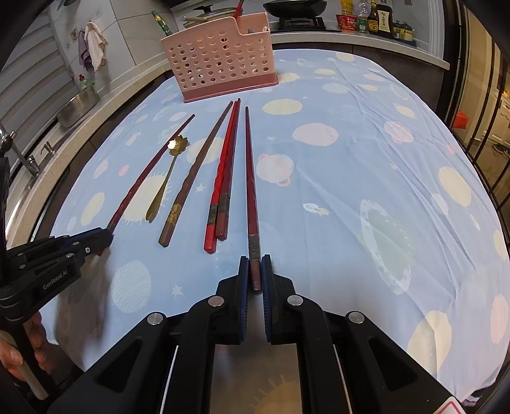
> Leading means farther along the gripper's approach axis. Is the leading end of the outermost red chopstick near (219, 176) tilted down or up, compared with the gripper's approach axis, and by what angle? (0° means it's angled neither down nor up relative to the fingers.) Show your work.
Ends: upper (236, 101); lower (207, 253)
Axis, lower to upper (right, down, forward): [0.02, -0.81, 0.58]
Fingers: [0.00, -0.22, 0.98]
Result: 42 deg up.
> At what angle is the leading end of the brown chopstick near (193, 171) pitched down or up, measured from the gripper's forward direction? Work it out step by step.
Ends: upper (232, 101); lower (162, 246)
Axis, lower to upper (right, down, forward): [0.16, -0.81, 0.57]
Fingers: [0.00, -0.22, 0.98]
Result: 42 deg up.
